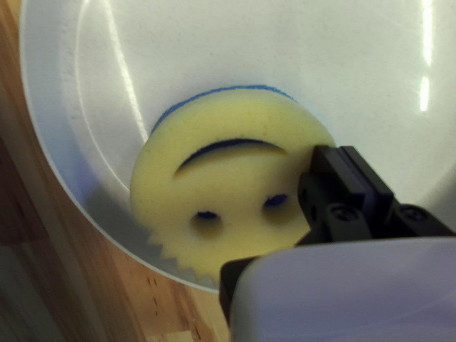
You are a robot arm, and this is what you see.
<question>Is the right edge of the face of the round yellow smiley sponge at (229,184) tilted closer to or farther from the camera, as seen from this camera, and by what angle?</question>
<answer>5 degrees farther from the camera</answer>
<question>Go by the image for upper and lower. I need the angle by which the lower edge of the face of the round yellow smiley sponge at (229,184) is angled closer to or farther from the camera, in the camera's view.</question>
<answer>29 degrees farther from the camera</answer>
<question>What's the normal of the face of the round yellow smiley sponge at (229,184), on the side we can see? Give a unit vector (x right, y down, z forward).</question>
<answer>x=0.07, y=0.45, z=-0.89</answer>
